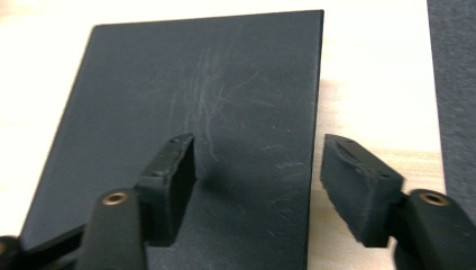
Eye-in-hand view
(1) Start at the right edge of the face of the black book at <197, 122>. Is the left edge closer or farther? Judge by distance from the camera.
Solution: farther
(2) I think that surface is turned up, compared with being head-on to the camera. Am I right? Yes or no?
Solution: yes
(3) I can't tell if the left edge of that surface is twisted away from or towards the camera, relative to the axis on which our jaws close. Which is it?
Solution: away
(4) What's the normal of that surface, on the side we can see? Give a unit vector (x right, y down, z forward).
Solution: [-0.21, -0.29, -0.93]
